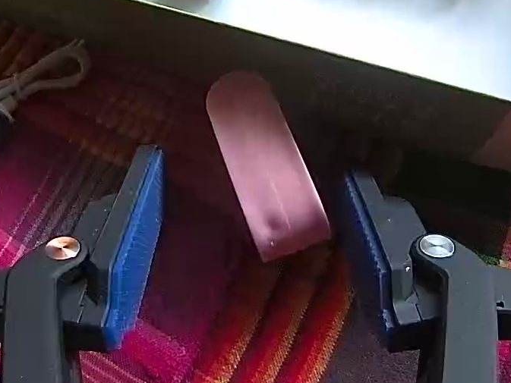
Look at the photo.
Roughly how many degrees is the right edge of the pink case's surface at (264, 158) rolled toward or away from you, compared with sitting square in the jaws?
Toward by 7 degrees
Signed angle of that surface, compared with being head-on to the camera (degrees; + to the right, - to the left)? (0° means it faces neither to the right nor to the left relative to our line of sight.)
-4
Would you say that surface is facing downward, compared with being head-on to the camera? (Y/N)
N
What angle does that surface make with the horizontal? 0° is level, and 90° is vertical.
6 degrees
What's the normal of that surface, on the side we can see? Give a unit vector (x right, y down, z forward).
(-0.09, -0.24, -0.97)
